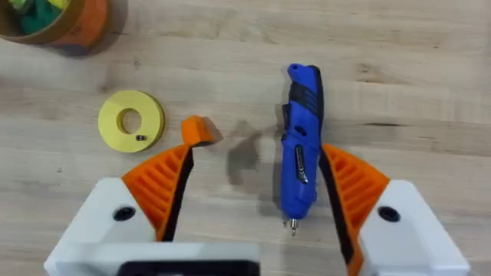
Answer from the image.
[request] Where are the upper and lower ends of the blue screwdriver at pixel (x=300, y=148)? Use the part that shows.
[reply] (x=307, y=64) and (x=293, y=235)
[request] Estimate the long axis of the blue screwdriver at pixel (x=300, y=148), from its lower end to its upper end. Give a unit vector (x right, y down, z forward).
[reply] (0.09, -1.00, 0.03)
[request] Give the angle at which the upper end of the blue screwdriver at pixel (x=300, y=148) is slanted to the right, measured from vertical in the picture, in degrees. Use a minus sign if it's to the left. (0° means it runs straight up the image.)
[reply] 5
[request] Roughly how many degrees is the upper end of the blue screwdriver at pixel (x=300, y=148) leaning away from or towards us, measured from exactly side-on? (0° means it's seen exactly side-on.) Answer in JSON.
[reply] {"direction": "away", "degrees": 1}
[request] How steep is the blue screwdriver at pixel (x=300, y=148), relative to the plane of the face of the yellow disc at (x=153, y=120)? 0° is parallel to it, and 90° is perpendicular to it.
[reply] 2°
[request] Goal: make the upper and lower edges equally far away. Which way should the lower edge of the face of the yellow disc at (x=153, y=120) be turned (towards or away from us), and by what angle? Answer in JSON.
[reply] {"turn": "away", "degrees": 3}
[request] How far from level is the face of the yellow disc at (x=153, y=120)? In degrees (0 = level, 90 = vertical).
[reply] 0°
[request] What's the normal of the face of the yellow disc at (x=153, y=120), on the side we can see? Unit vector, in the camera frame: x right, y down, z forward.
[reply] (-0.06, 0.00, -1.00)
